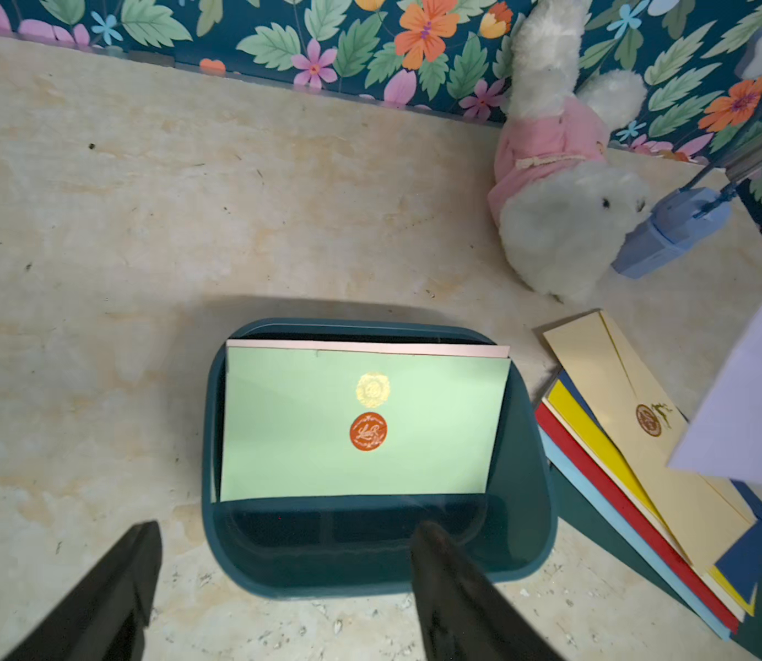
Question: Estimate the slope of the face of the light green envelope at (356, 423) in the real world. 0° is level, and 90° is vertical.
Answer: 35°

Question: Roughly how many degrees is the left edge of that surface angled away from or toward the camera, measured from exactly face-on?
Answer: 23° toward

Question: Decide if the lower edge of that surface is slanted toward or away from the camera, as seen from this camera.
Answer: away

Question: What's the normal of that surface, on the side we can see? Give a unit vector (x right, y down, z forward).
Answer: [0.42, 0.19, -0.89]

